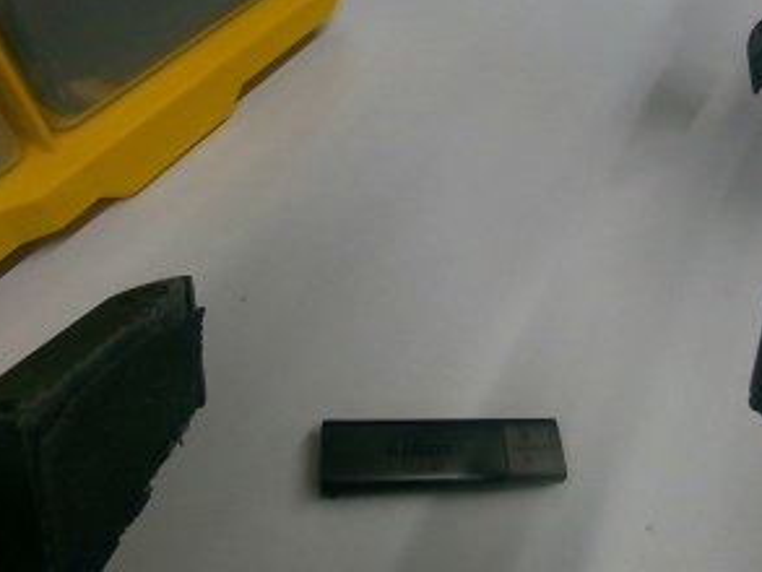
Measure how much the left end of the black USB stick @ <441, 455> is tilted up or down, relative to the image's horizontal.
Down by 1°.
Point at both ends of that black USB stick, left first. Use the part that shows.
<320, 457> and <563, 452>
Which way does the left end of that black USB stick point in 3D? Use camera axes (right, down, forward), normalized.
(-1.00, -0.03, -0.07)
